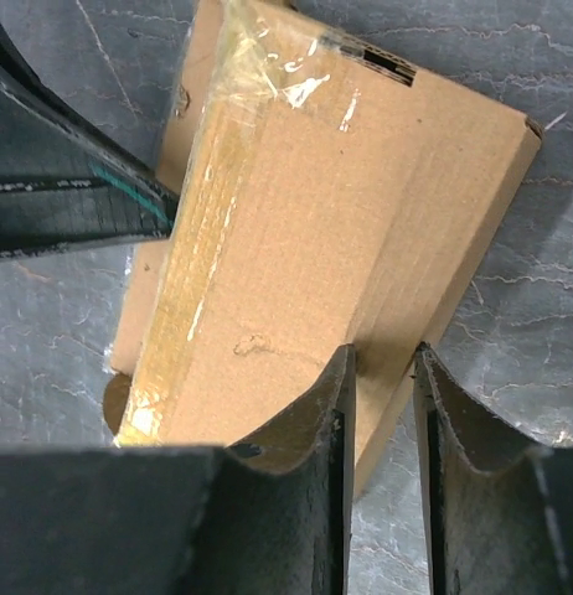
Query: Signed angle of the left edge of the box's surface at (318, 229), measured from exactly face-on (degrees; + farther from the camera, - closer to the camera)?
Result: 21
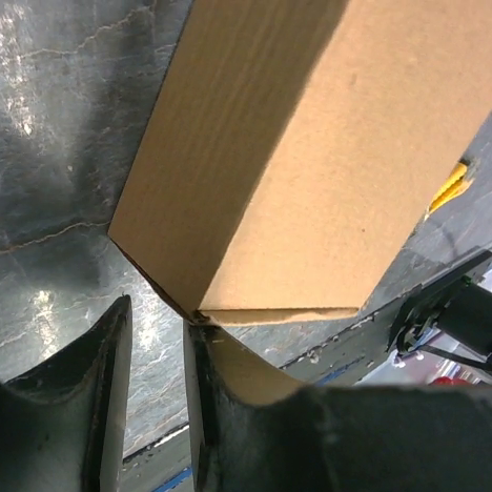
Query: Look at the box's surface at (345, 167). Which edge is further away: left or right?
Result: the right edge
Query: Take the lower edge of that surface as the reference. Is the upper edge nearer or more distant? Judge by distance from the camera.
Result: nearer
